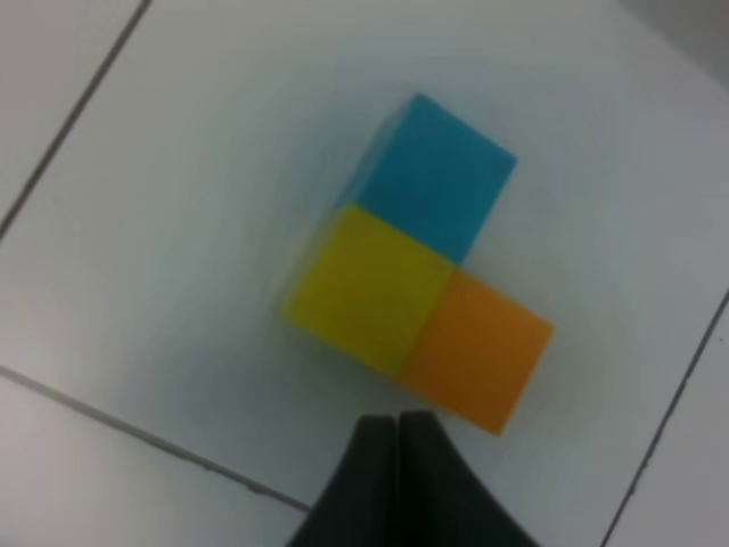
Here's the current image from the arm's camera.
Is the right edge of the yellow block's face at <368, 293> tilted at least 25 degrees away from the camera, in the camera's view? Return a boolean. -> False
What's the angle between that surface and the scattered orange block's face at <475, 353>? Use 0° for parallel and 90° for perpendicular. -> 4 degrees
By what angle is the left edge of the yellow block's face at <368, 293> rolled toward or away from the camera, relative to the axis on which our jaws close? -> 14 degrees toward
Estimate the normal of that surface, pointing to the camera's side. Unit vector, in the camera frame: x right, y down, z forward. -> [0.27, 0.00, -0.96]
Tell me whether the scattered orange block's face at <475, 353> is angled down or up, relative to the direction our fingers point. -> Up
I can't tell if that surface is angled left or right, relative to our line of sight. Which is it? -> Right
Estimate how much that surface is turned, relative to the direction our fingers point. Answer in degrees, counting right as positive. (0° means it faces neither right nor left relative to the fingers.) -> 16
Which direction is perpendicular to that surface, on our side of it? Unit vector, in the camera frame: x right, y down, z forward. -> [0.29, 0.07, -0.95]
